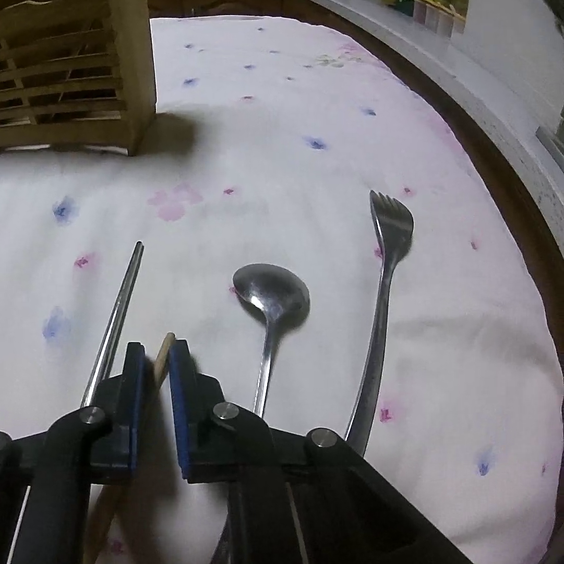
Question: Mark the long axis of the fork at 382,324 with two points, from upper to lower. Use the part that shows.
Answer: 392,191 and 347,453

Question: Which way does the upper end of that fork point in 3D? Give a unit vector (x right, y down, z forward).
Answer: (0.29, -0.79, 0.55)

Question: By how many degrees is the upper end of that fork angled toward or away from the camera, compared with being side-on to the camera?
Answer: away by 36°

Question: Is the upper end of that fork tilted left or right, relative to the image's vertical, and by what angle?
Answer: right by 10°

